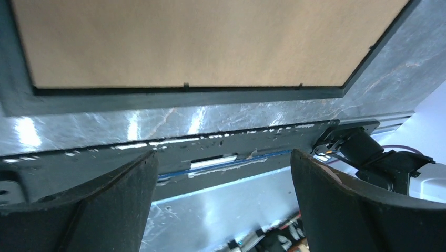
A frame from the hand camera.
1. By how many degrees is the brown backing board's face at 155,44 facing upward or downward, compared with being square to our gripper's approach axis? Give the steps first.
Normal (right, down, forward): [0.47, 0.69, -0.55]
Fingers: [0.00, -0.77, 0.64]
Result: 1° downward
